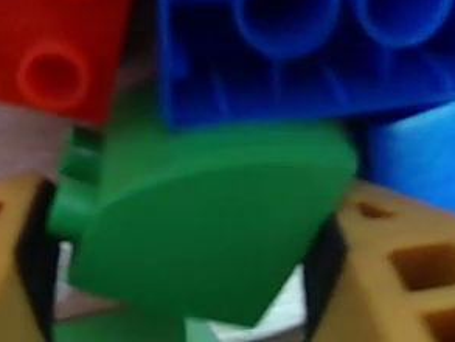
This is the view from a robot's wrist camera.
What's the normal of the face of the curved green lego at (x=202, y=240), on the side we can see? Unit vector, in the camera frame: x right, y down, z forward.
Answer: [0.12, 0.64, -0.76]
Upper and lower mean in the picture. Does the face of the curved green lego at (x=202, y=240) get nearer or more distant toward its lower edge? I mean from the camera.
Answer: more distant
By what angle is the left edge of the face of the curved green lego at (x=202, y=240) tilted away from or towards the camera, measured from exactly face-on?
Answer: towards by 7 deg
